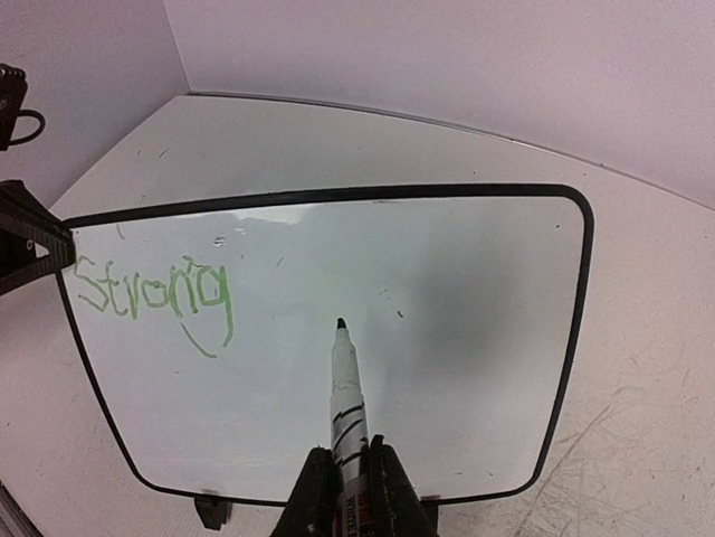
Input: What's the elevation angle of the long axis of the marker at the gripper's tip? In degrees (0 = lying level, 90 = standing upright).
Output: 27°.
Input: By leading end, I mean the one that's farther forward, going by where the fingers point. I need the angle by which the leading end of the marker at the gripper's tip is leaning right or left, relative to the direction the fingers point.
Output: Left by 3°.
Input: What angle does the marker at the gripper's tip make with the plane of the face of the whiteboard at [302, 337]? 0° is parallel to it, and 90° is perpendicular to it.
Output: 83°.
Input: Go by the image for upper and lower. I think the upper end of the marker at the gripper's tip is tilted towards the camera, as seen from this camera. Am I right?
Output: No.
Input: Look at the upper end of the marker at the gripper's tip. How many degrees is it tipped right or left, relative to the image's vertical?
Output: Left by 4°.
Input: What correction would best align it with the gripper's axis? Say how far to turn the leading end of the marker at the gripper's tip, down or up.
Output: Turn it up by 2°.
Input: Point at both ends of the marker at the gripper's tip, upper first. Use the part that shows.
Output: [342, 318] and [356, 536]
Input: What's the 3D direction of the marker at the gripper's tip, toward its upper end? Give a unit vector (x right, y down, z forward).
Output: x=-0.07, y=-0.41, z=0.91
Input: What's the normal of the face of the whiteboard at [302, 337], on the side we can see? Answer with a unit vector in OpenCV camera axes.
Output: x=-0.01, y=0.32, z=-0.95
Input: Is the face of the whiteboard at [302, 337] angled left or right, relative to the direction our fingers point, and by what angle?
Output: Left by 2°.
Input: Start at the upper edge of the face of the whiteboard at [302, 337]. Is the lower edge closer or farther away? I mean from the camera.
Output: Farther away.
